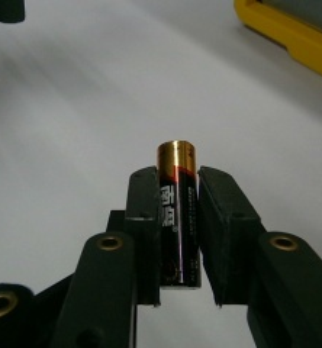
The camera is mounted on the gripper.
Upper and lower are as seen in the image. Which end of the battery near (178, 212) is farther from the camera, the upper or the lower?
Upper.

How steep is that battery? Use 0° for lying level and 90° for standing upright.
4°.

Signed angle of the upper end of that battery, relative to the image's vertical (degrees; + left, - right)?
1

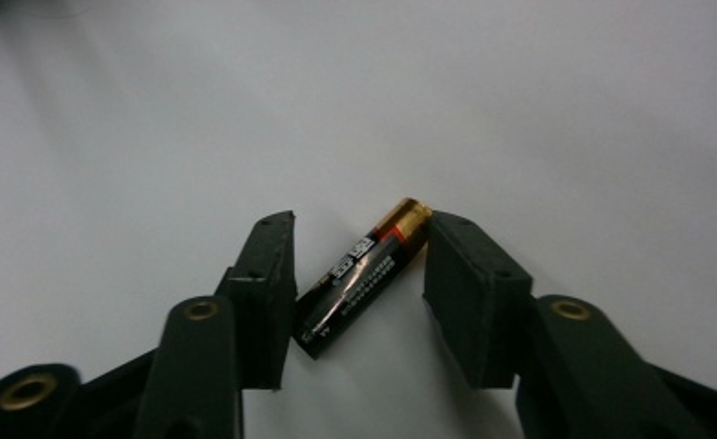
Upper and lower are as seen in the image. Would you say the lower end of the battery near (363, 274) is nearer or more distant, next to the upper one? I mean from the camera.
Nearer.

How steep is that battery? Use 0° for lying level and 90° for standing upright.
3°.

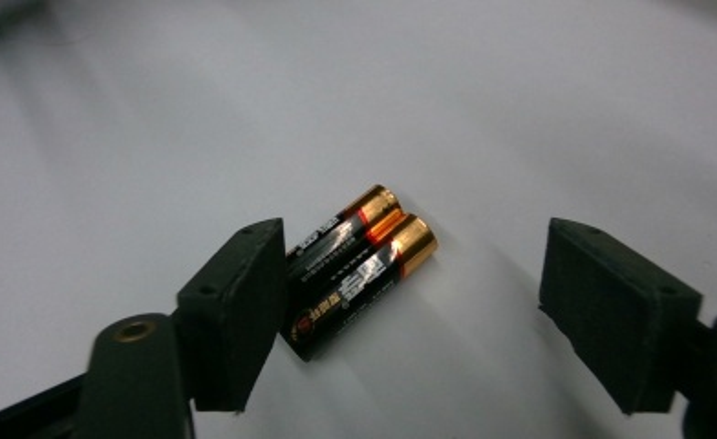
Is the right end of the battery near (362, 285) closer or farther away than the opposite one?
Farther away.

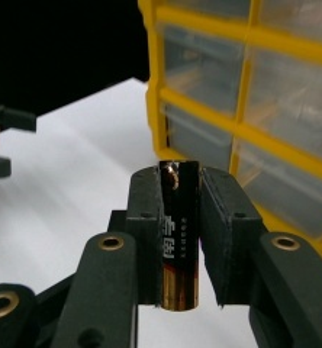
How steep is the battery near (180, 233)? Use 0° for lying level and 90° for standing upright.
46°.

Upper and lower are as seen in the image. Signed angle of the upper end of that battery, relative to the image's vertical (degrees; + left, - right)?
0

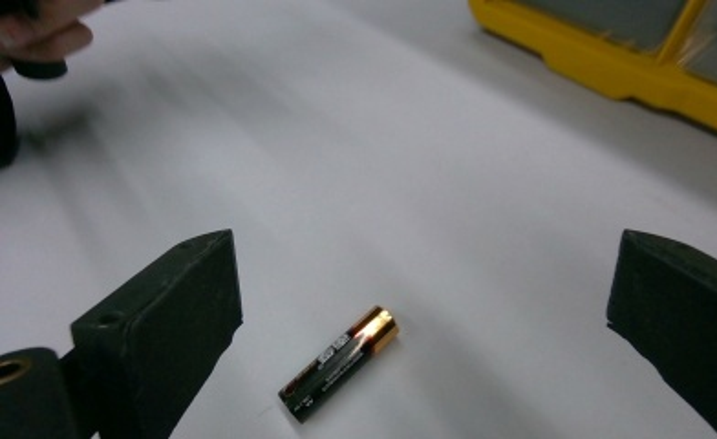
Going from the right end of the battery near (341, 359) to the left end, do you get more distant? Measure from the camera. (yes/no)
No.

